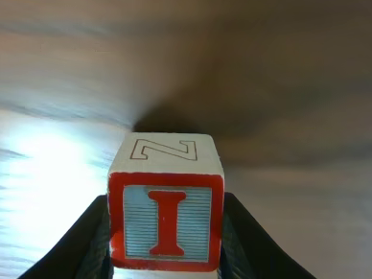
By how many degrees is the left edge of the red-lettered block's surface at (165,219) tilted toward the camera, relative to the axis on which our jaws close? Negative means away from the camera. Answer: -2
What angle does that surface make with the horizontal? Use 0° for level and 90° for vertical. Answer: 4°
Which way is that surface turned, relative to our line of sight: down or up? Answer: down
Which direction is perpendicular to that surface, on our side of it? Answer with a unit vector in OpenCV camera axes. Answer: x=0.03, y=0.26, z=-0.96
